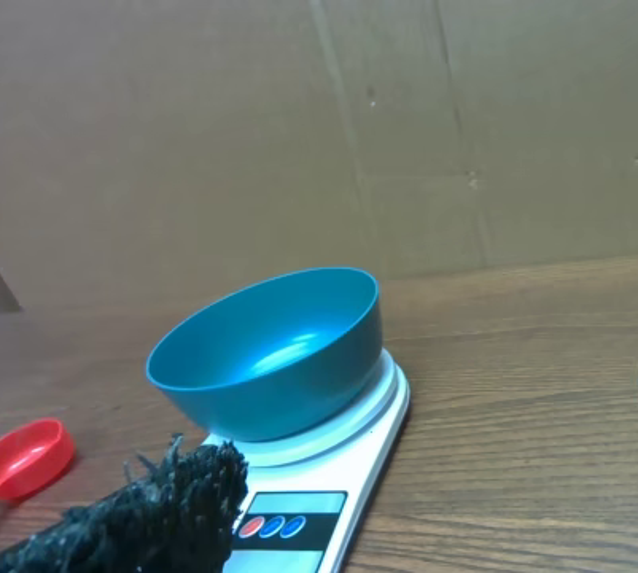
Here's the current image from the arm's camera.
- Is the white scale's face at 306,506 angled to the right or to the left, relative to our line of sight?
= left
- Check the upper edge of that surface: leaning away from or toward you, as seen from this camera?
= away
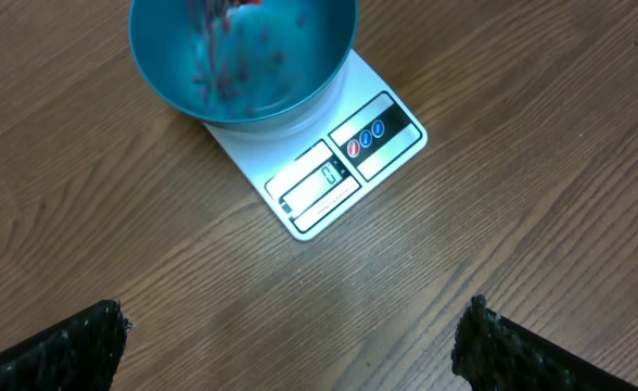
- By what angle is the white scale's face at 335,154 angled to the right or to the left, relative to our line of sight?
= 7 deg right
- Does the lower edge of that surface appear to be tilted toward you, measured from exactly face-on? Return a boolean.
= true
